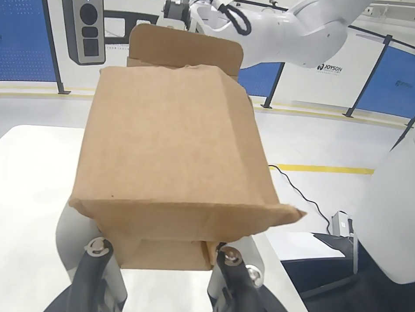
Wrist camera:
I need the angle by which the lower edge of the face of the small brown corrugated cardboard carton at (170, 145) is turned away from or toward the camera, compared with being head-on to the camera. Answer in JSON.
{"direction": "toward", "degrees": 44}
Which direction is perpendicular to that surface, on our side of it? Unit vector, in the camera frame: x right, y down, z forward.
(0.18, -0.66, -0.73)
